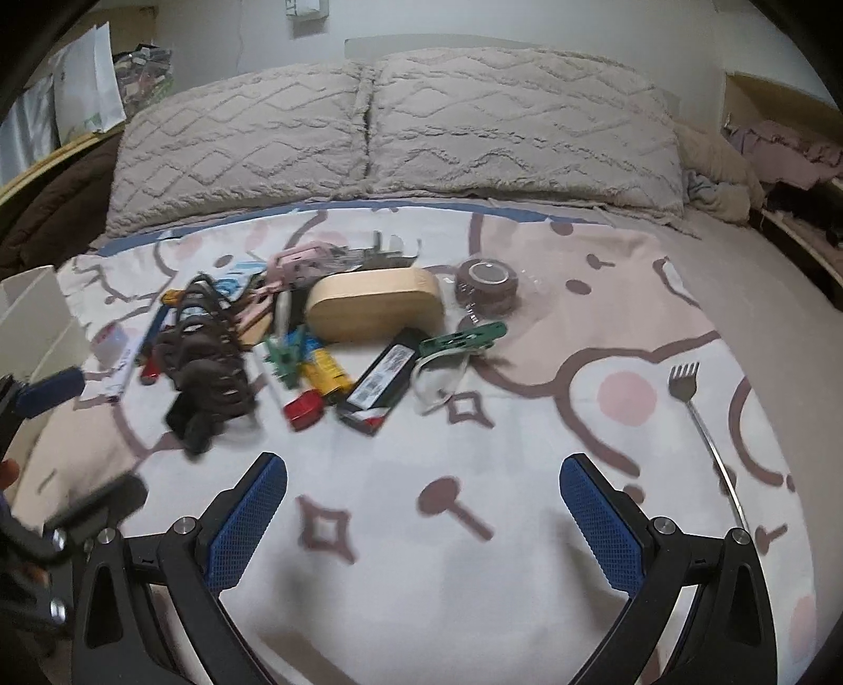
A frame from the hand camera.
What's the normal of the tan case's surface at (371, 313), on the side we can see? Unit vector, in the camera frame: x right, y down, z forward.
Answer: (0.12, 0.65, -0.75)
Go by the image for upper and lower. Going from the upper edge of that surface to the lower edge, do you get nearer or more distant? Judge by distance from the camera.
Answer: more distant
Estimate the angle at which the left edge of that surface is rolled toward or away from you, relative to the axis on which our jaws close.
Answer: 7 degrees toward
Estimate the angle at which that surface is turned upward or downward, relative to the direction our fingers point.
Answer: 30 degrees down
